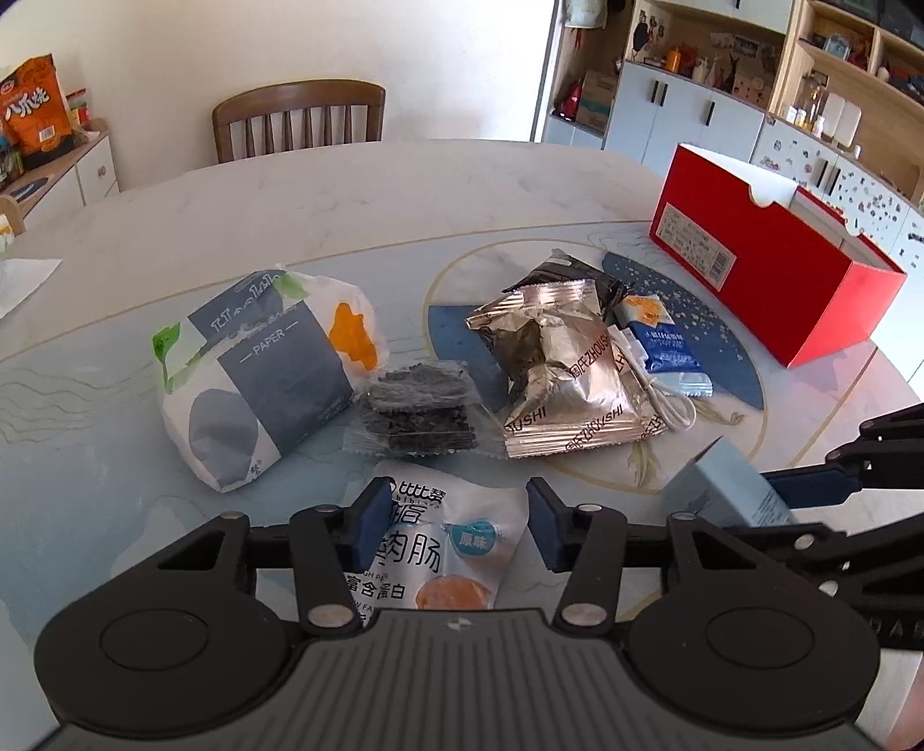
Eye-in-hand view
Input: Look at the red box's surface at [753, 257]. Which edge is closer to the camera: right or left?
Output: Right
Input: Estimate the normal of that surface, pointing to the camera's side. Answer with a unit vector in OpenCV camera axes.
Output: x=-0.93, y=0.16, z=-0.32
